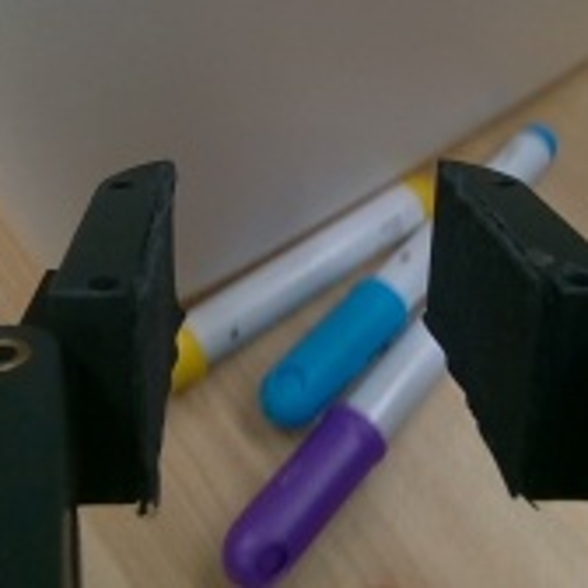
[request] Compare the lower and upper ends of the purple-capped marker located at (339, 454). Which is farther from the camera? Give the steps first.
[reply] Ends: upper (441, 340); lower (229, 574)
Axis, lower to upper (right, down, forward): x=0.67, y=-0.61, z=0.41
Result: upper
